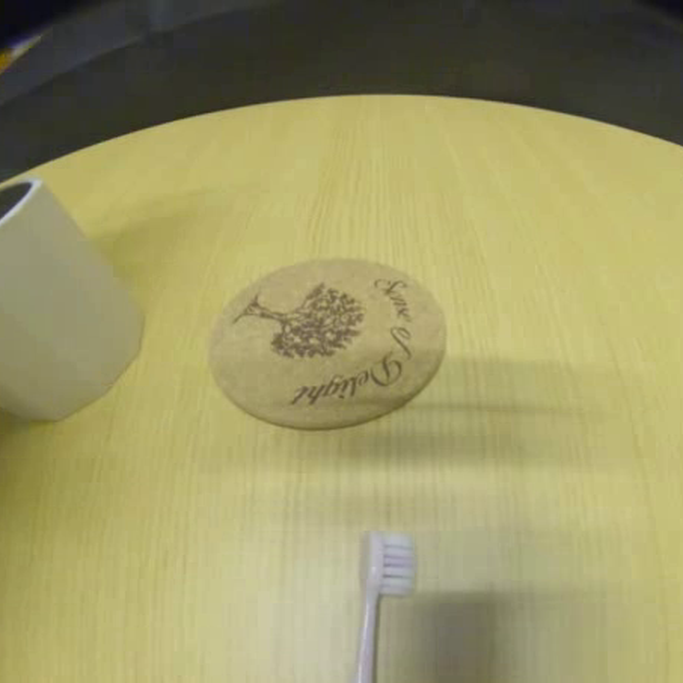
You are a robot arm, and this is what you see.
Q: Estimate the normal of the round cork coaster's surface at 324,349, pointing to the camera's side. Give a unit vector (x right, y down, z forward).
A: (-0.08, -0.61, -0.79)
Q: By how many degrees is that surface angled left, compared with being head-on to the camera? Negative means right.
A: 8
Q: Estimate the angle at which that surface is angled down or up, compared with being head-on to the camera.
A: Up by 37°.
